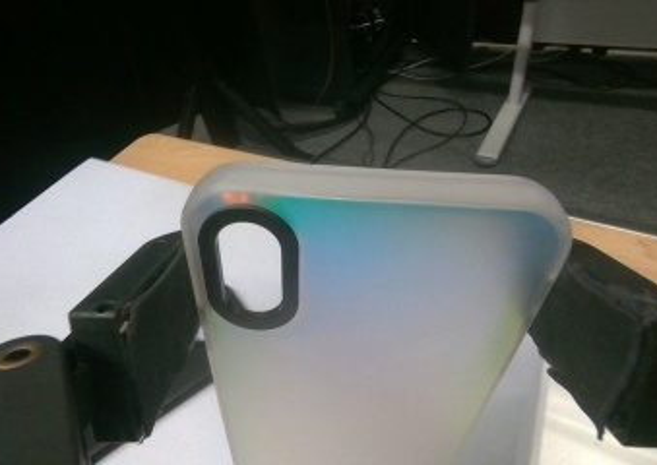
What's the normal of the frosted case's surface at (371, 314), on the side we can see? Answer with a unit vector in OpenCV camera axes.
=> x=-0.02, y=0.54, z=-0.84
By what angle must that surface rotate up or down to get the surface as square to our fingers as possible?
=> Turn it up by 15 degrees
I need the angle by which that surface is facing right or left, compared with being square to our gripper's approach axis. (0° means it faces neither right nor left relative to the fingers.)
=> Left by 3 degrees
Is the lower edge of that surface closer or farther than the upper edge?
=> Farther
